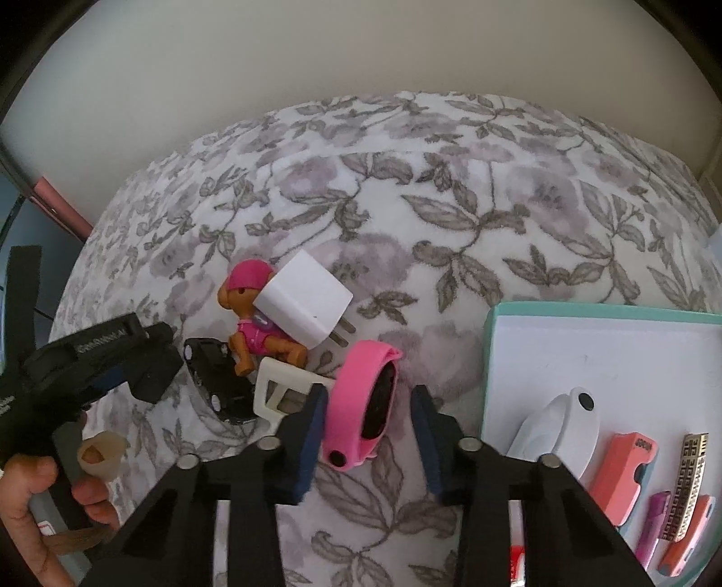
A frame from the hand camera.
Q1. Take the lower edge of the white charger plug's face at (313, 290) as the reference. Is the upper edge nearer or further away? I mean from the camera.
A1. further away

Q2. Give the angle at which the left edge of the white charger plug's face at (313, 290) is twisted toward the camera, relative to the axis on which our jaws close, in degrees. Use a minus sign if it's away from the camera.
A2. 38

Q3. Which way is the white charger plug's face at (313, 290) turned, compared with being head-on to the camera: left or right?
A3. right

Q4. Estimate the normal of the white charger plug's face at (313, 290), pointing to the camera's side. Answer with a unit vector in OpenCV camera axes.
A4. [0.61, -0.42, -0.68]

